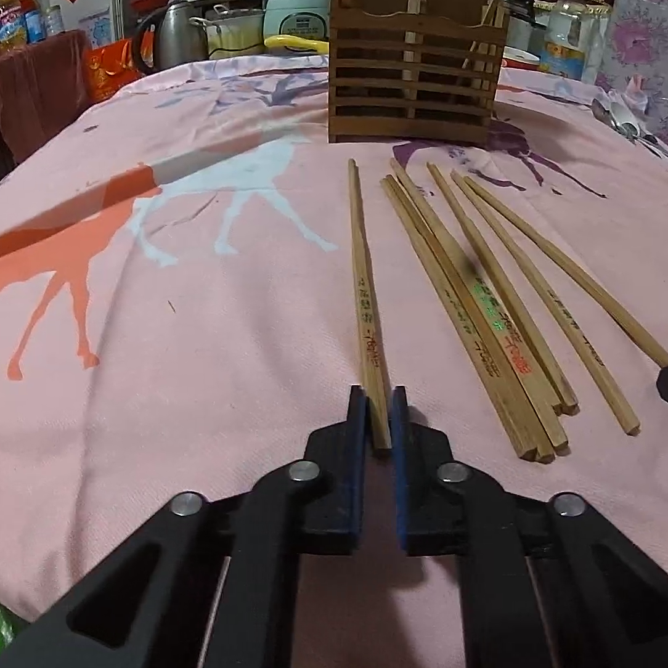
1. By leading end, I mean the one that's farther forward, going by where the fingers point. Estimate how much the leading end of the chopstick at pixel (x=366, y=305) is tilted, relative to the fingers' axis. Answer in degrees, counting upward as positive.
29
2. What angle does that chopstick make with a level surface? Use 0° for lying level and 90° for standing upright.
1°
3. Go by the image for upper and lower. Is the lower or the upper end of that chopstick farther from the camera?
the upper end
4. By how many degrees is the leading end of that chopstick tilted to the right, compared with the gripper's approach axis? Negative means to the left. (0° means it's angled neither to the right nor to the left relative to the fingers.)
-6
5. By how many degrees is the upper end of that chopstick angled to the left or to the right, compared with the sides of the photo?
to the left by 6°
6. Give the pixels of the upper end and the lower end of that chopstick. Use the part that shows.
(x=351, y=159) and (x=382, y=450)
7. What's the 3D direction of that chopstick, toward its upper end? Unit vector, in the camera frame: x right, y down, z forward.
(-0.02, -0.75, 0.66)
